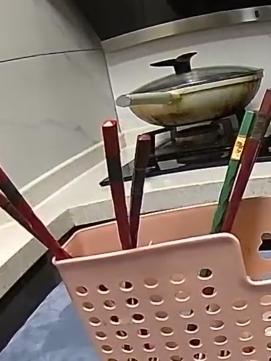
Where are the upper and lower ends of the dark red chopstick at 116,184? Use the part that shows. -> 108,119 and 127,249
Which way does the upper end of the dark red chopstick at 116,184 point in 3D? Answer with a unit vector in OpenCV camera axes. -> x=-0.11, y=-0.78, z=-0.61
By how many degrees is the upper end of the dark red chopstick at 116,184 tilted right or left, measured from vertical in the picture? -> 8 degrees left
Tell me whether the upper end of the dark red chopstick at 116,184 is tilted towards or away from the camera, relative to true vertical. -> towards the camera
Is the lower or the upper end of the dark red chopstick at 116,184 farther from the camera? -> the lower end
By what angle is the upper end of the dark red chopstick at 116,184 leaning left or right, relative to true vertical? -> 6 degrees right
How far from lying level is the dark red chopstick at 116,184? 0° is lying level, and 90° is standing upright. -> 64 degrees
